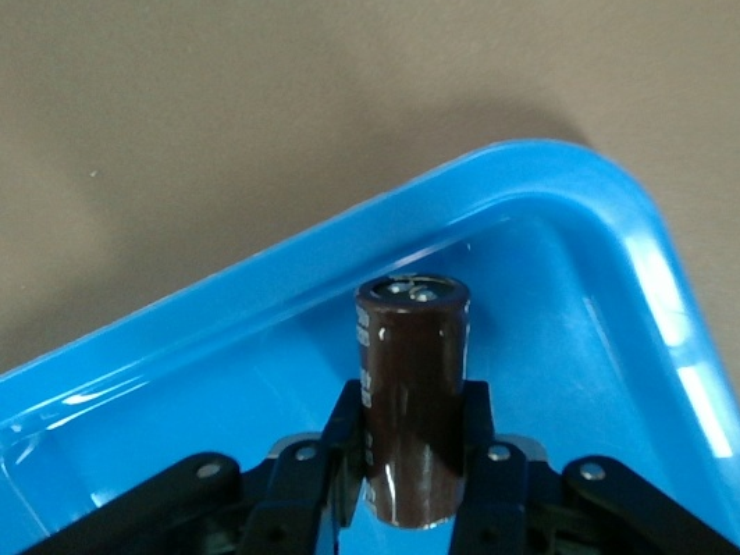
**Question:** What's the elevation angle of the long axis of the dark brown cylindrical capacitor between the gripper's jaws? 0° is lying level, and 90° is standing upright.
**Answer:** 3 degrees.

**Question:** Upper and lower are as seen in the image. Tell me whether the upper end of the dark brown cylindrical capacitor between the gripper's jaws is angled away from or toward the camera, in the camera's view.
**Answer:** Toward.

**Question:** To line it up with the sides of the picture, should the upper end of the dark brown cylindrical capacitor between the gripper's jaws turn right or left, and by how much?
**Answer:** 0 degrees.

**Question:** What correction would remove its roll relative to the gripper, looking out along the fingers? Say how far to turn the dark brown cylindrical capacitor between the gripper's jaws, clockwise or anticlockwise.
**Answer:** Turn it 1 degree anticlockwise.

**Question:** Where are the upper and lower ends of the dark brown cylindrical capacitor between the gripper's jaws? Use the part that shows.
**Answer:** x=412, y=275 and x=414, y=528

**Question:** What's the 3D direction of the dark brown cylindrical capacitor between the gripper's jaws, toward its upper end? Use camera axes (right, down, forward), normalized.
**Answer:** (-0.02, -0.97, -0.24)

